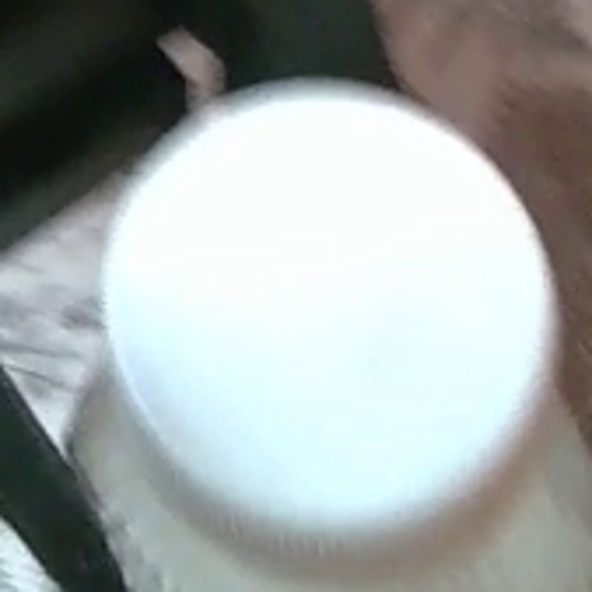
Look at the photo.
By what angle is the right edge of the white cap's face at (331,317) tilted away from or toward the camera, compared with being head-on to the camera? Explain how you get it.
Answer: Normal (right, down, forward): [-0.02, -0.33, -0.94]
Result: 0 deg
